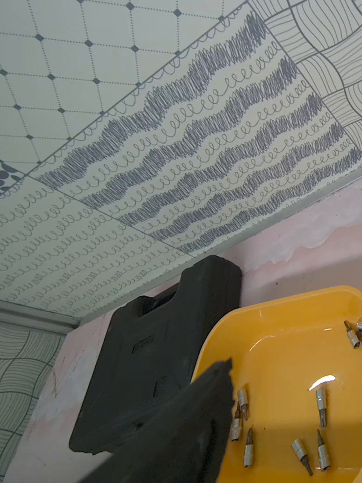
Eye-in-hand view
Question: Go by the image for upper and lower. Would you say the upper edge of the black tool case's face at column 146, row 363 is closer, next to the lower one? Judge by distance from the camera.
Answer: No

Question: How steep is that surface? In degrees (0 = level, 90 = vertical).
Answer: 1 deg

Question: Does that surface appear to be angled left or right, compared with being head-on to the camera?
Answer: Left

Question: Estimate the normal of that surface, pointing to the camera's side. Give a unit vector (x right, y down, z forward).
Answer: [-0.79, -0.45, -0.42]

